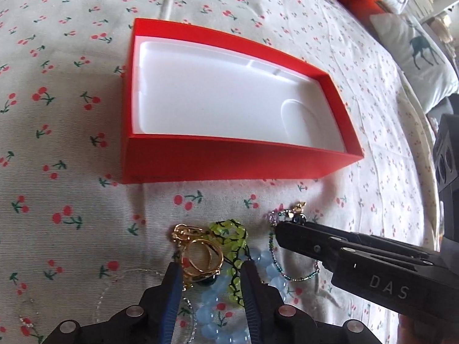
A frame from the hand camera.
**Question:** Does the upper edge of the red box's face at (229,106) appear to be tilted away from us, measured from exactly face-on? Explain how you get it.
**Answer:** Normal (right, down, forward): x=0.49, y=-0.30, z=-0.82
Result: yes

